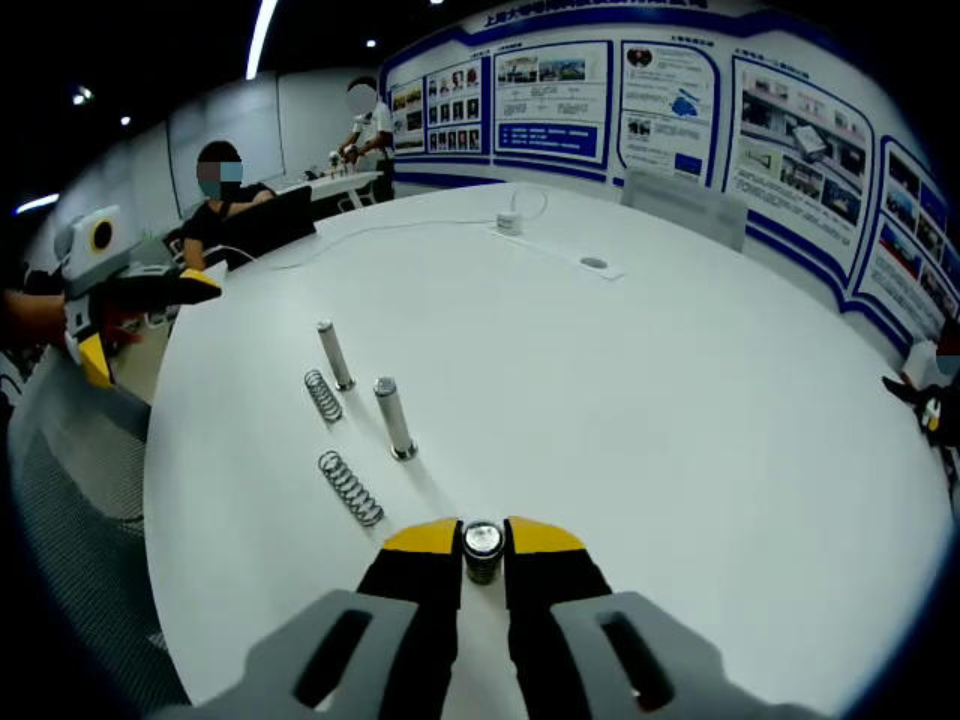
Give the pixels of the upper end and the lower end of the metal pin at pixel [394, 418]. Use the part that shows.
[382, 377] and [407, 459]
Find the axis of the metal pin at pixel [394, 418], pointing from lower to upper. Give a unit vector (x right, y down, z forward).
[0.01, -0.77, -0.64]
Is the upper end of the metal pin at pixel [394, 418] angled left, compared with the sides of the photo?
Yes.
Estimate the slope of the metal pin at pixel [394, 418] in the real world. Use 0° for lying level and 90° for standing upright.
89 degrees.
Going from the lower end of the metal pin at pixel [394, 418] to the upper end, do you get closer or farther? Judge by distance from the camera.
Closer.
